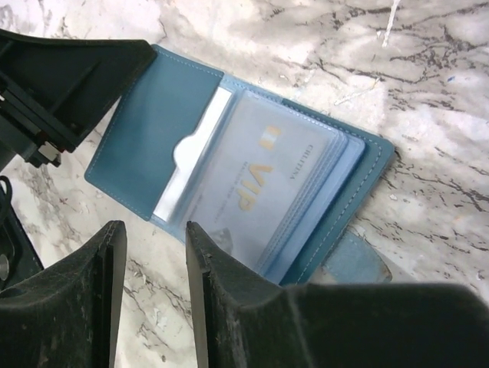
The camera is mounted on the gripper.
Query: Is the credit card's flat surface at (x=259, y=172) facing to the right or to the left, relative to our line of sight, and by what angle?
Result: 25° to the left
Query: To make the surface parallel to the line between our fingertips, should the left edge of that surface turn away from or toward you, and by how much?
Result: turn it 40° toward me
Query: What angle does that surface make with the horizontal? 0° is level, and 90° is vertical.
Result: 2°
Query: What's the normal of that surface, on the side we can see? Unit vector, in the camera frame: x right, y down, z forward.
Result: [-0.46, -0.06, -0.89]
